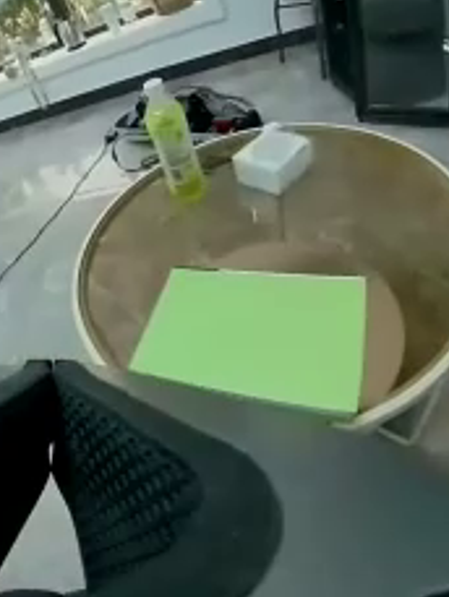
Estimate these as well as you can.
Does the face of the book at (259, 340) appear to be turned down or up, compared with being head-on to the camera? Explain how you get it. Normal (right, down, forward): (-0.16, -0.61, -0.78)
Result: Up
